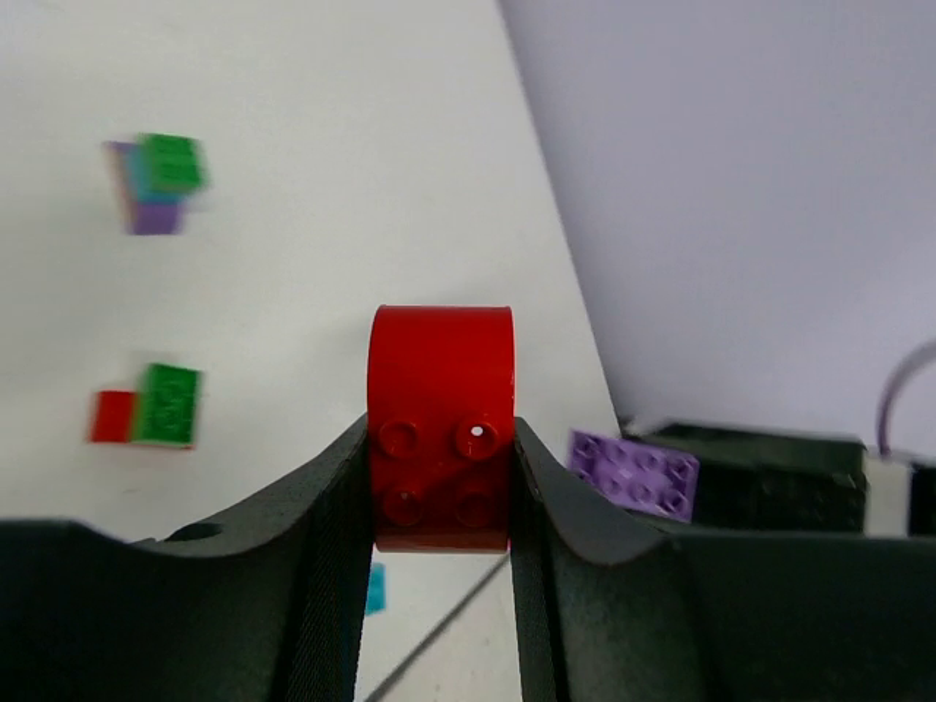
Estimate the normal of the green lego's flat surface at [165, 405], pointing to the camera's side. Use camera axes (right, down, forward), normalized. [0.77, -0.18, -0.62]
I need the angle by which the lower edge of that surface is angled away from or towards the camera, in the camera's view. towards the camera by 7 deg
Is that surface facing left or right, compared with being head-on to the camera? right
